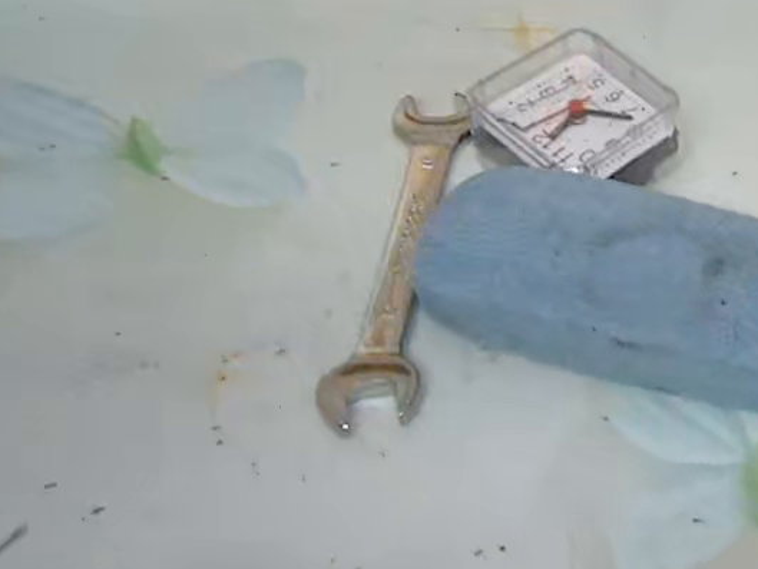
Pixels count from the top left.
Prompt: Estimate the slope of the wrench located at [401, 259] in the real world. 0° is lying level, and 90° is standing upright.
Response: 1°

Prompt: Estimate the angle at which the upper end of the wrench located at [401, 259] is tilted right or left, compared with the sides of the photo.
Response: 14° right

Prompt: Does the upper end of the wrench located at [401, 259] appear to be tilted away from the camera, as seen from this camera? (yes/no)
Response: yes

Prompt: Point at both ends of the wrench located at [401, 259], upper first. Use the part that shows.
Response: [444, 89] and [357, 436]

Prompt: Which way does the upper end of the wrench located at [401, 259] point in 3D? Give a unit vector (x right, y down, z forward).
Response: [0.17, -0.70, 0.69]

